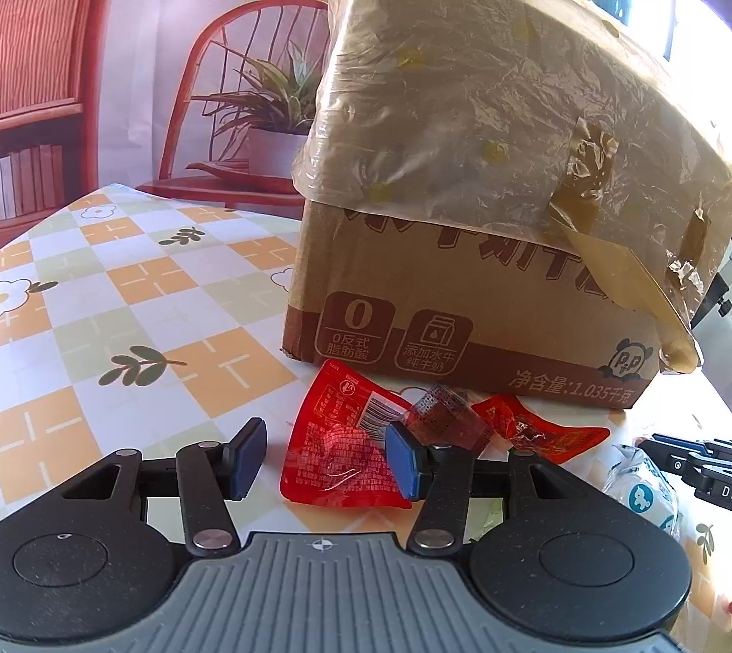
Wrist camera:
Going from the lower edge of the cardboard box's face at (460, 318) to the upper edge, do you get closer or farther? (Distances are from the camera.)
closer
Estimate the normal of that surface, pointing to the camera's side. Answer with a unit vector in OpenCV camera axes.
(0.06, 0.58, -0.81)
